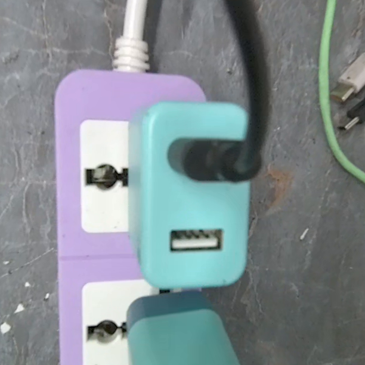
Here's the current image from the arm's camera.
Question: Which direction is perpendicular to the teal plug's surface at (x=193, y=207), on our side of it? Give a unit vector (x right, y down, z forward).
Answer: [0.16, 0.12, -0.98]

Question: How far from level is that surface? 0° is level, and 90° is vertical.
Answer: 3°

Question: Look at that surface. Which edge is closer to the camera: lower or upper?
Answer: upper

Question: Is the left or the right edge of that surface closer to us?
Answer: left

